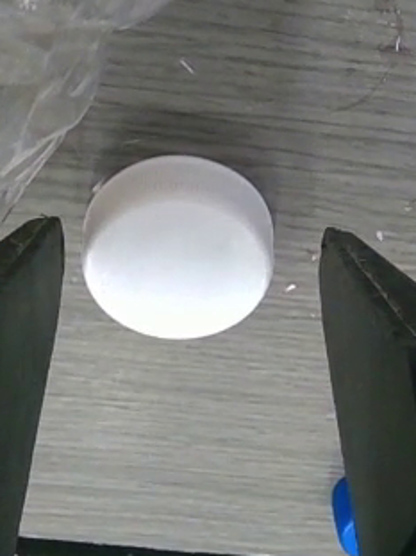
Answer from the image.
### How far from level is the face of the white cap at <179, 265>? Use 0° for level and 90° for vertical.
7°

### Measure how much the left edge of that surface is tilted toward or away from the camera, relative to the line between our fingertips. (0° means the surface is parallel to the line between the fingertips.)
toward the camera by 1°

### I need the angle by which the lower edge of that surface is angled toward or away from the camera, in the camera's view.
away from the camera by 33°

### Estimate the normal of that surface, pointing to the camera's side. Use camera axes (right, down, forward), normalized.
[0.02, 0.55, -0.83]

